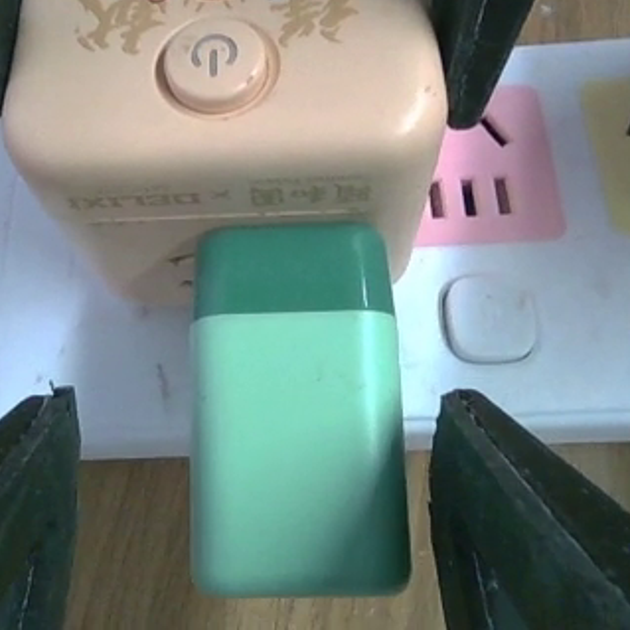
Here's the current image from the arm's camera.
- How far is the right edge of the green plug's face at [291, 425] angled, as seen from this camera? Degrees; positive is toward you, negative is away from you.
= 3
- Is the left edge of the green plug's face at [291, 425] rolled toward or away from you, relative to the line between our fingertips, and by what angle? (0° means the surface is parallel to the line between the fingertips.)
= away by 5°
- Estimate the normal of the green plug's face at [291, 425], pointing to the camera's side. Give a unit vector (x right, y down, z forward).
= (-0.02, -0.24, -0.97)
